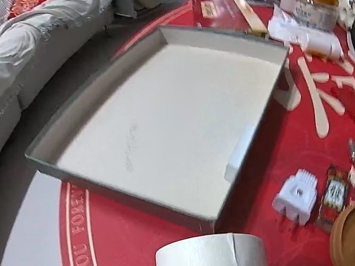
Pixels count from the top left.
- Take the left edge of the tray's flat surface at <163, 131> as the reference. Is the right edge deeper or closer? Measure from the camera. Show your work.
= Normal (right, down, forward): x=-0.11, y=-0.69, z=-0.71
Result: Closer.
